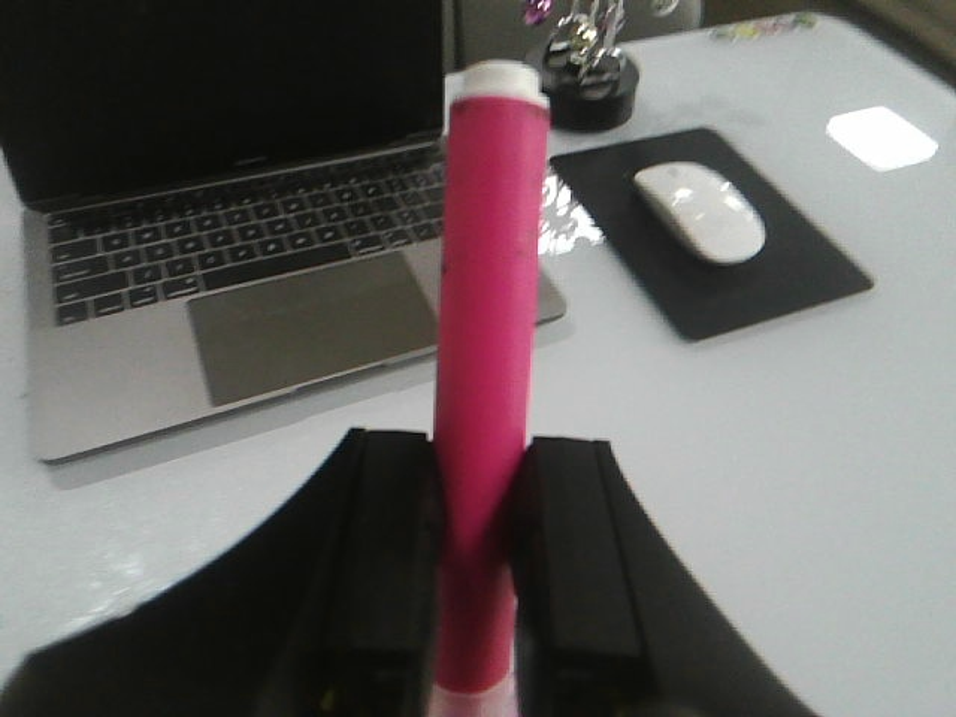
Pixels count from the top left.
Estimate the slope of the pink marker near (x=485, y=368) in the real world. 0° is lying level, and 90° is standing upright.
55 degrees
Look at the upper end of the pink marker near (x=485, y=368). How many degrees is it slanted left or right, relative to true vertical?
9 degrees left
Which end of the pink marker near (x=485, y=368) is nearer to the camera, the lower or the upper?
Upper
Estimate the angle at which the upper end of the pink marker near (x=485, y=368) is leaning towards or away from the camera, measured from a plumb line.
35 degrees away
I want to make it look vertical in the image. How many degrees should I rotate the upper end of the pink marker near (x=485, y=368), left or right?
Turn it 3 degrees left
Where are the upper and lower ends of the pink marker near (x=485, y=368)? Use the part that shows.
(x=501, y=61) and (x=468, y=694)
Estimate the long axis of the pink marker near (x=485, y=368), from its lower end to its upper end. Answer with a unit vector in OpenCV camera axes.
x=0.05, y=-0.97, z=-0.25
